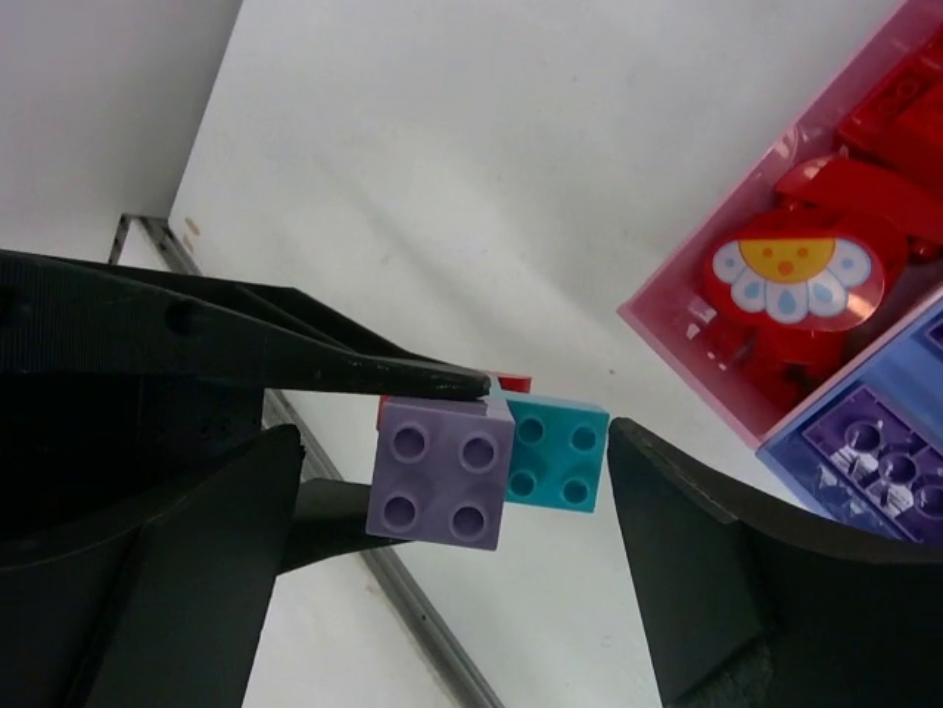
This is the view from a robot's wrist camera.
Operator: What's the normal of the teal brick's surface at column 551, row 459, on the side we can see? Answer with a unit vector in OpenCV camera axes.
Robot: [-0.03, 0.14, -0.99]
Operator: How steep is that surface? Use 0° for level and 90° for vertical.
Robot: 35 degrees.
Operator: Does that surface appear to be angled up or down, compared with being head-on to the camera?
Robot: Down.
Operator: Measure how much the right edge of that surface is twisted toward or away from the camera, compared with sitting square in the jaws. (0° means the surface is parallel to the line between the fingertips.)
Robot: Toward the camera by 1 degree.
